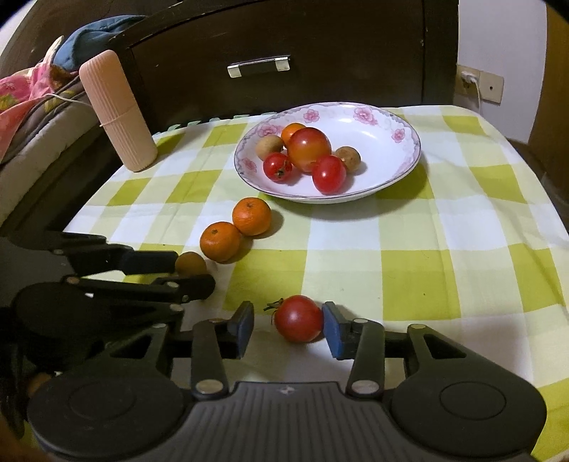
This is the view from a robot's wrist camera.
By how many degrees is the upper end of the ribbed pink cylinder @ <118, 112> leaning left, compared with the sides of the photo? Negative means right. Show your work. Ends: upper <95, 55>; lower <146, 169>
Result: 24
